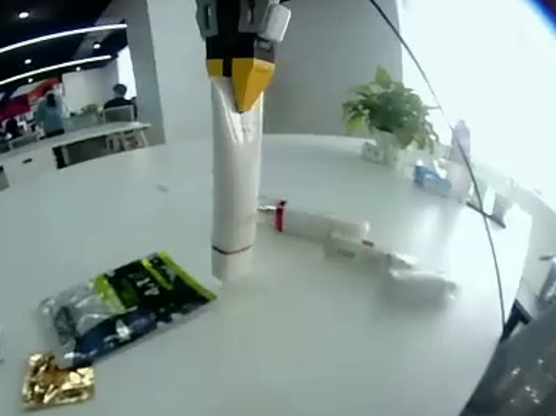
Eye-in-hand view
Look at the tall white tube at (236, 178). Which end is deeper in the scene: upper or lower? Lower.
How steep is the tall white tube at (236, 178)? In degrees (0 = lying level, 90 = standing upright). 84 degrees.
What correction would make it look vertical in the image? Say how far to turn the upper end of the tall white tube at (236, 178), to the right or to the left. Turn it left by 3 degrees.
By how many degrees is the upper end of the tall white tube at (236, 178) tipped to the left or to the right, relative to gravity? Right by 4 degrees.
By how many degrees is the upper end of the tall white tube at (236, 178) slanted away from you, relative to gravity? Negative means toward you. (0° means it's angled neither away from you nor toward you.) 4
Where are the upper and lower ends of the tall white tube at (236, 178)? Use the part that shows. (238, 78) and (229, 281)
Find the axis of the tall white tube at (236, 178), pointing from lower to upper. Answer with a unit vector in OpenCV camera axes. (0.14, -0.95, -0.28)
